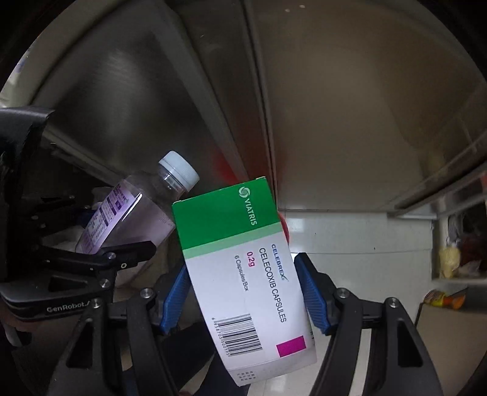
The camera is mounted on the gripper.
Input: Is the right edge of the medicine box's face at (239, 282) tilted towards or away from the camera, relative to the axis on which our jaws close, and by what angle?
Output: away by 5 deg
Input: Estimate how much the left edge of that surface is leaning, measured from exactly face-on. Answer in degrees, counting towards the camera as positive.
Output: 3
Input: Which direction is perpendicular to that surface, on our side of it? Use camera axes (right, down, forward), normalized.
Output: x=0.07, y=-0.30, z=-0.95
